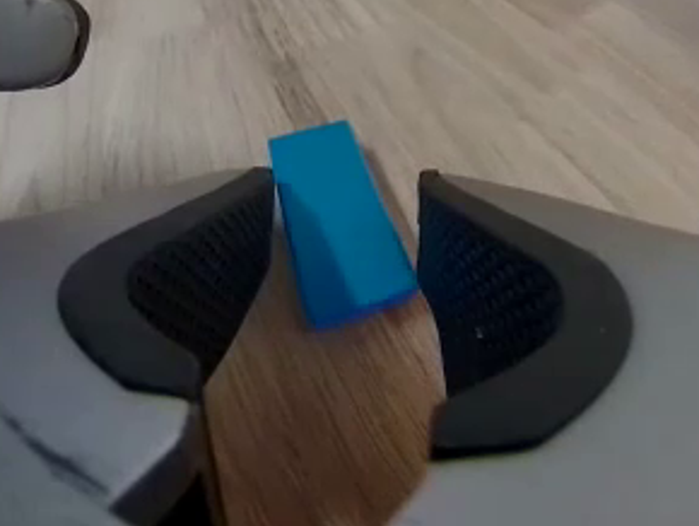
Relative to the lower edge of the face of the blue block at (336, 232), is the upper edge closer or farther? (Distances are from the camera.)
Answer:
Farther
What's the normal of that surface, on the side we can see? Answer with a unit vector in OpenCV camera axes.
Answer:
x=0.00, y=-0.29, z=-0.96
